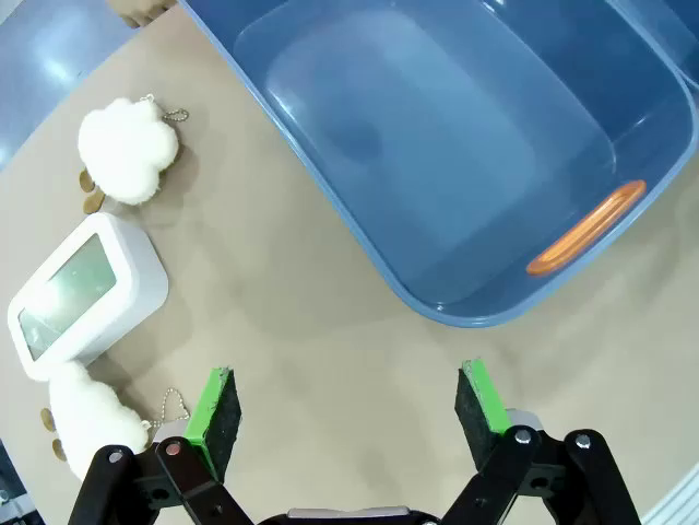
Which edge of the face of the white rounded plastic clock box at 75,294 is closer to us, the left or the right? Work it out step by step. Normal (right, down, forward): [-0.10, -0.10, -0.99]
Result: Right
